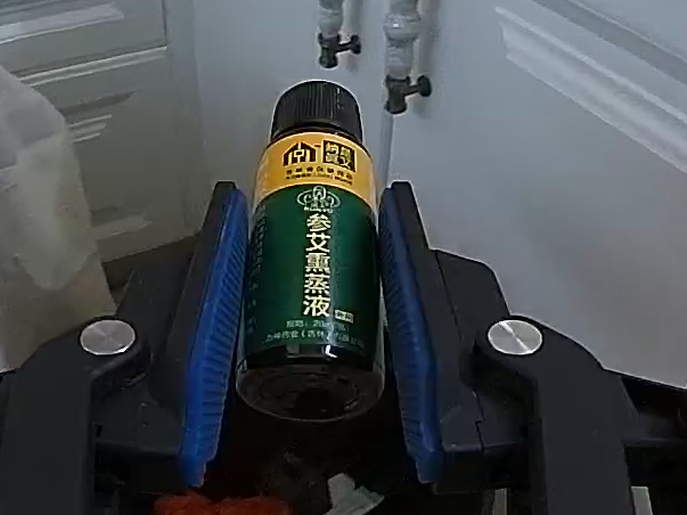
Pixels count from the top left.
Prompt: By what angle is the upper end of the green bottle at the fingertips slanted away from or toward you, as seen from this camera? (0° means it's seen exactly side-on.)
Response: away by 35°

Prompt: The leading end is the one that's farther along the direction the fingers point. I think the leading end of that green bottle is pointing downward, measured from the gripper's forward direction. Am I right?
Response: no

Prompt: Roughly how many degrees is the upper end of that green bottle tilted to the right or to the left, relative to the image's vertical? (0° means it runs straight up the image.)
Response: right by 3°

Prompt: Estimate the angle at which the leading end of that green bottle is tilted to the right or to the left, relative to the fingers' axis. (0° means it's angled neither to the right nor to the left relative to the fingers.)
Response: right by 3°

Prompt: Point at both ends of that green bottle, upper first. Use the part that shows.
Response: (322, 81) and (305, 420)

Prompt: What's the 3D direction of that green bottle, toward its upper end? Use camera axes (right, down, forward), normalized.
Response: x=0.02, y=-0.84, z=0.54

